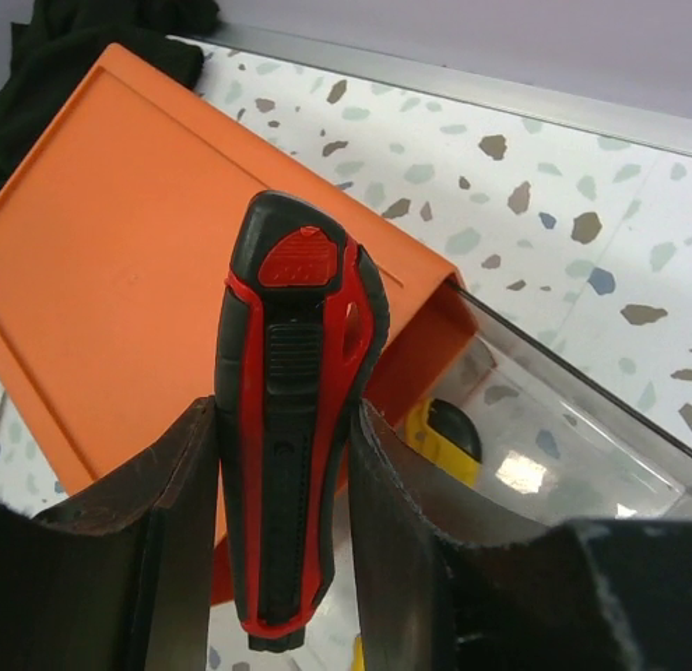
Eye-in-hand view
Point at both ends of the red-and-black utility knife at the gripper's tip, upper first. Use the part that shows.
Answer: [308, 194] and [275, 651]
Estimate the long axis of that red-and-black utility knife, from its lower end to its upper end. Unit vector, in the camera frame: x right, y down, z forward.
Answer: [0.11, -0.87, -0.48]
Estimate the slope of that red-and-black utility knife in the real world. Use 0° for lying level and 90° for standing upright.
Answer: 40°
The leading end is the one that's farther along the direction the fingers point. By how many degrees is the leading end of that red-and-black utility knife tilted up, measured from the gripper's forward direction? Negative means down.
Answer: 70
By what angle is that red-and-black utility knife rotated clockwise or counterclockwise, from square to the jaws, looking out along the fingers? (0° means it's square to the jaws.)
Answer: 3° clockwise
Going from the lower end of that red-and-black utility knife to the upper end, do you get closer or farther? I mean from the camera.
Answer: Closer
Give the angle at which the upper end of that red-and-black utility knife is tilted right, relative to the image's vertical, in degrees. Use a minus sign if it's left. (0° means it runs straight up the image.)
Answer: 4
